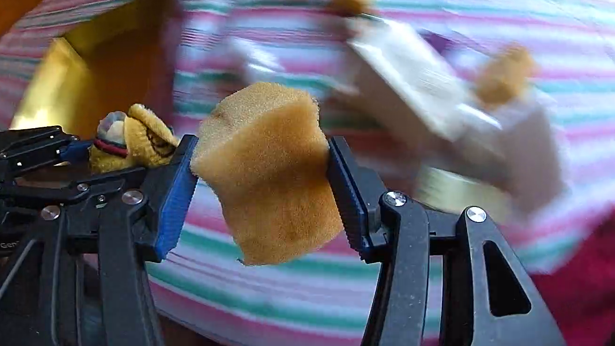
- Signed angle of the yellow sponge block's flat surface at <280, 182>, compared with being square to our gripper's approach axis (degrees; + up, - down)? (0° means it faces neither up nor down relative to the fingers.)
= 13
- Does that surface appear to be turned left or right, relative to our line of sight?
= right
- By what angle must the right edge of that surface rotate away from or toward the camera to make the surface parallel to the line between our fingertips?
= turn it toward the camera by 5 degrees
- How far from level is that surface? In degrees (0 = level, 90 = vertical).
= 47 degrees
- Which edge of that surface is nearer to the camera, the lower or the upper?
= upper
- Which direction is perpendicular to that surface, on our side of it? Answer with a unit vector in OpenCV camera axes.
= x=0.23, y=0.39, z=-0.89
